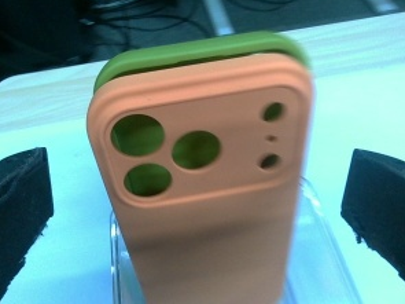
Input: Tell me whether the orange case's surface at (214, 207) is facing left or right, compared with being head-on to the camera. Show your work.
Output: Normal (right, down, forward): (0.23, 0.57, -0.79)
Result: right
